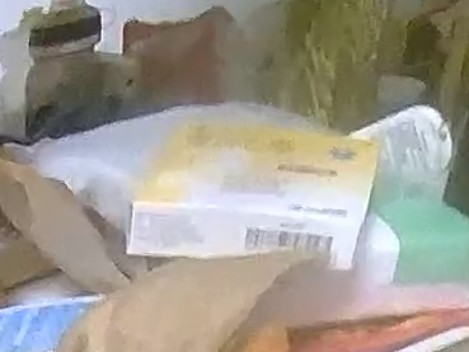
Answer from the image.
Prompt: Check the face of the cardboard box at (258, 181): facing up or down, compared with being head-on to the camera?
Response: up

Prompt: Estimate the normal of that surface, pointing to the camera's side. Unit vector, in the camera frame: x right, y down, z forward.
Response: [0.10, -0.88, -0.46]

